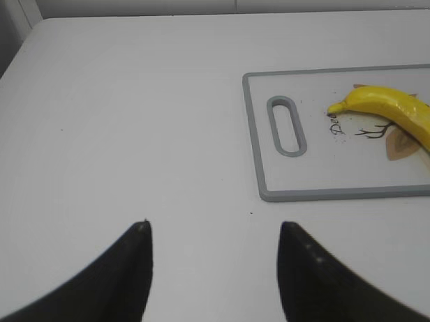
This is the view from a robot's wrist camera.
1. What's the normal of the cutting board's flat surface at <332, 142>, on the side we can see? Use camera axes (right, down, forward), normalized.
(-0.01, -0.62, -0.78)
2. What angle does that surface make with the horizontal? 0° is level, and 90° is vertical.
0 degrees
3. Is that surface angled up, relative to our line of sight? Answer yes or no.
yes
